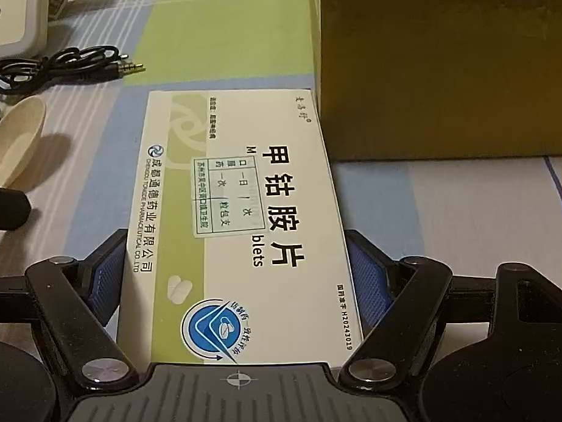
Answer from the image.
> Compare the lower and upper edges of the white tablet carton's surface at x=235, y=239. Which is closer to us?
The lower edge.
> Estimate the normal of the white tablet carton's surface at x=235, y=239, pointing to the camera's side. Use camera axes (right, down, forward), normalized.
(0.08, -0.59, -0.80)
